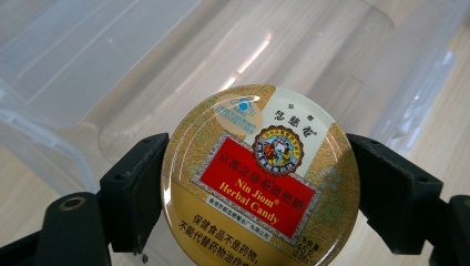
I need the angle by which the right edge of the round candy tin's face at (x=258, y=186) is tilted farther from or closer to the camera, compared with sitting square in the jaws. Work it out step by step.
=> Normal (right, down, forward): [0.01, -0.15, -0.99]
Line between the fingertips: [1.00, 0.00, 0.00]
Result: 1° farther from the camera
